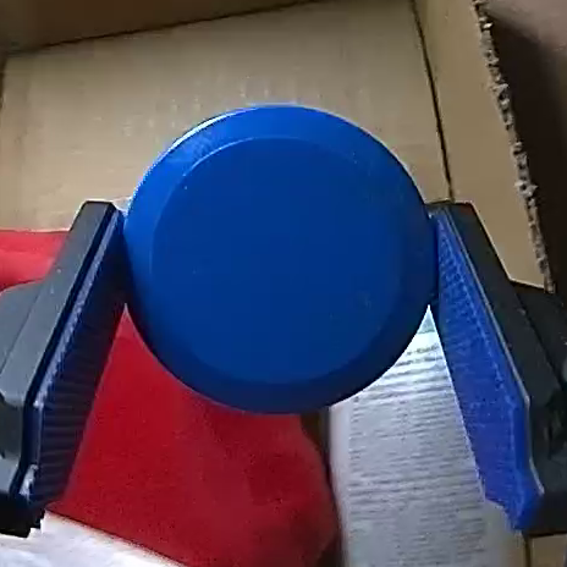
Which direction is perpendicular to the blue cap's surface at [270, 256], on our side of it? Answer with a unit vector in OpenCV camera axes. (0.00, 0.18, -0.98)
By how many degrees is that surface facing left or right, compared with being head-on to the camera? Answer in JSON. {"direction": "left", "degrees": 1}
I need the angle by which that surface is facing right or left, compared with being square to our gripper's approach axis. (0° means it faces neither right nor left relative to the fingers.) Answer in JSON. {"direction": "left", "degrees": 1}
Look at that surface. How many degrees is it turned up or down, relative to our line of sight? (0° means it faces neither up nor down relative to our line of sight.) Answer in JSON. {"direction": "down", "degrees": 8}
